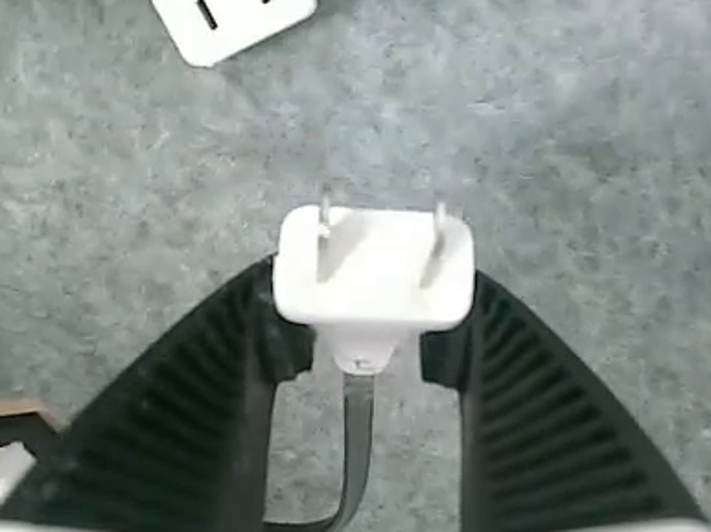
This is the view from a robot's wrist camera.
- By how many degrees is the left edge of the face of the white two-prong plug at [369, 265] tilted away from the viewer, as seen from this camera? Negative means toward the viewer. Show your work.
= Normal (right, down, forward): x=-0.05, y=-0.37, z=-0.93
Result: 2
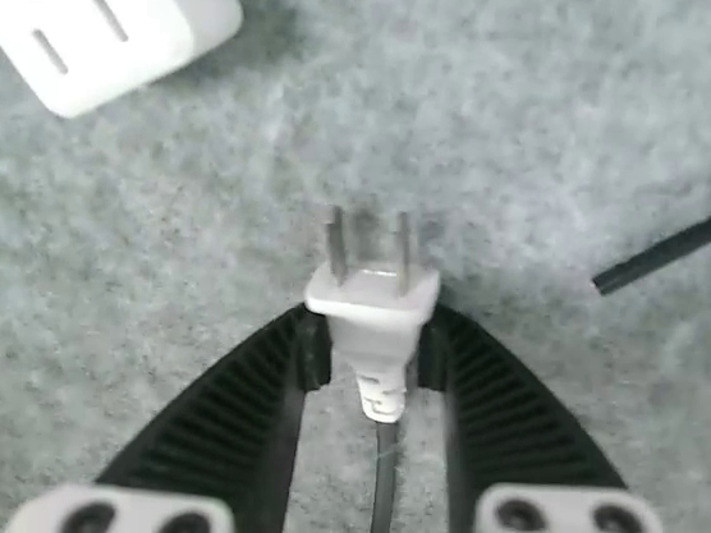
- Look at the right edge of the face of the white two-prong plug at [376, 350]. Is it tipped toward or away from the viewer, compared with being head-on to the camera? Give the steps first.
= Normal (right, down, forward): x=-0.16, y=0.71, z=-0.69
Result: Toward.
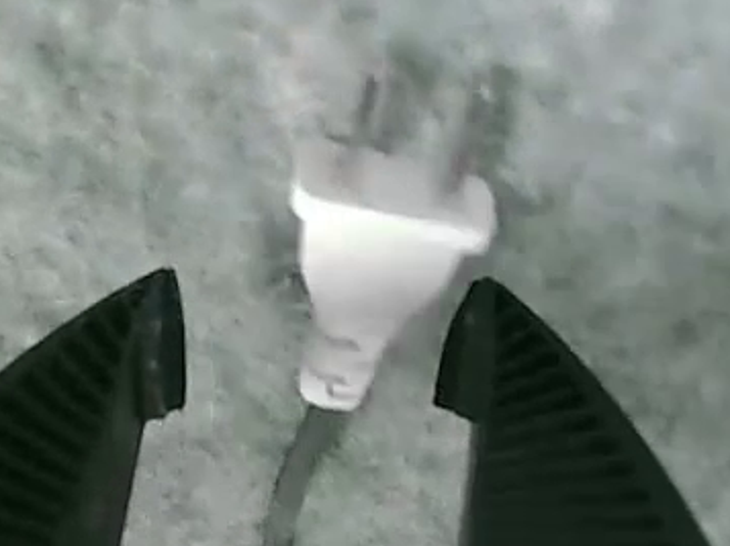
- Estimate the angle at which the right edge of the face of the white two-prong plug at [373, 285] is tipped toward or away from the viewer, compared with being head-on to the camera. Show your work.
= Normal (right, down, forward): x=-0.14, y=0.72, z=-0.68
Result: 11° toward.
